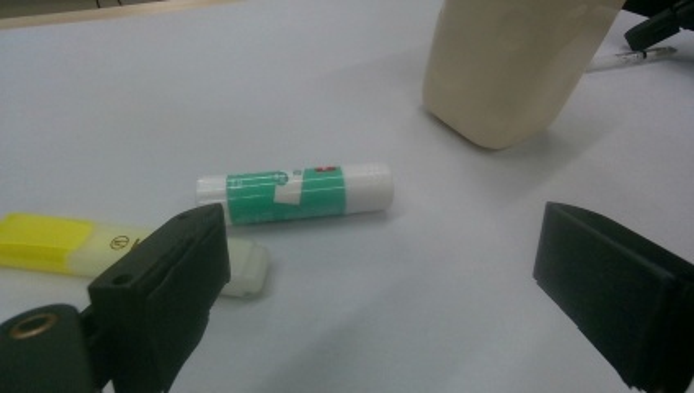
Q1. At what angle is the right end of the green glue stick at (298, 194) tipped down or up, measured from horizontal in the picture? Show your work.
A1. Ends: right (392, 184); left (197, 205)
Result: Up by 6 degrees

